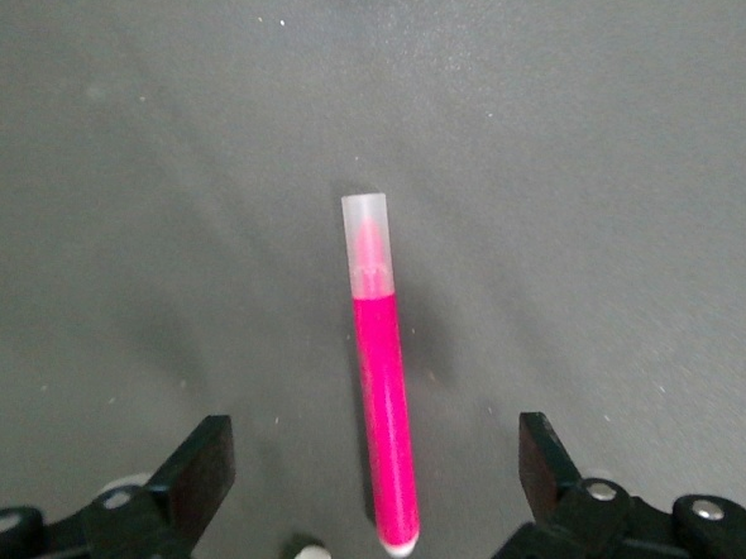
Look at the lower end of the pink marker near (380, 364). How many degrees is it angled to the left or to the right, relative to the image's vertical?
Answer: 6° to the right
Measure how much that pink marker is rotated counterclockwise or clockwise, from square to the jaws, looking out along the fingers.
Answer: 4° counterclockwise
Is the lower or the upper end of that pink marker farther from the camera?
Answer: the lower end
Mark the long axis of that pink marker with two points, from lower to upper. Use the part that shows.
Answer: (400, 557) and (362, 194)
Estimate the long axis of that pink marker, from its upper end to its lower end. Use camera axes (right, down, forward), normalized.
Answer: (0.10, 0.99, 0.11)
